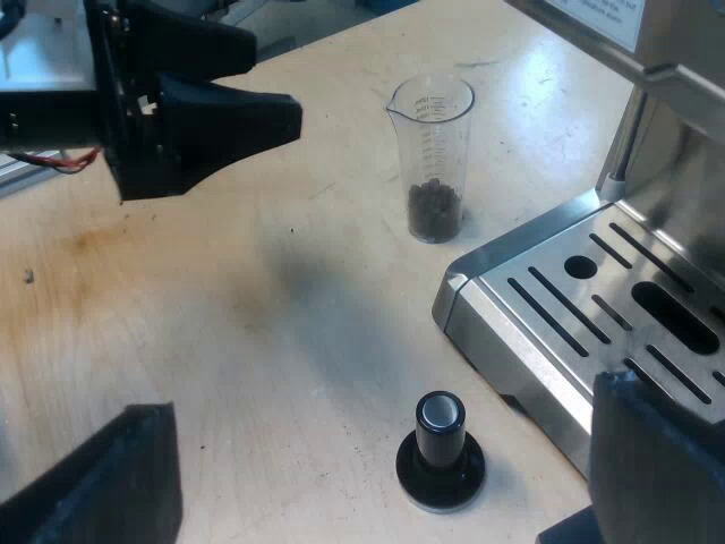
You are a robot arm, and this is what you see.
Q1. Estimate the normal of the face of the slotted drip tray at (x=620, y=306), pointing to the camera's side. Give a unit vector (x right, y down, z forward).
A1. (-0.07, -0.64, -0.76)

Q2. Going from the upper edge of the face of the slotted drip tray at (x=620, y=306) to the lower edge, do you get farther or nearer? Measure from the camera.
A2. nearer

